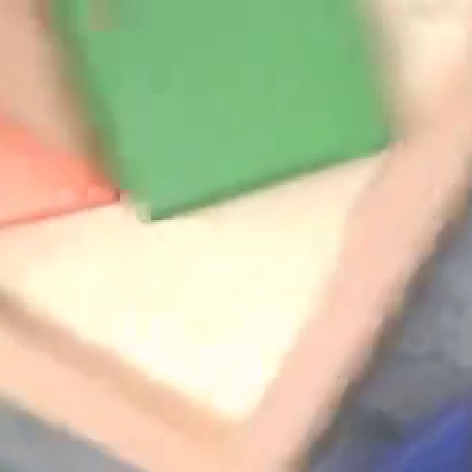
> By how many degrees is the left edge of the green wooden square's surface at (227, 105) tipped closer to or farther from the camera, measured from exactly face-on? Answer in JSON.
{"direction": "farther", "degrees": 2}
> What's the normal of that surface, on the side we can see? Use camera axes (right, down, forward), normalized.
x=-0.03, y=0.11, z=-0.99
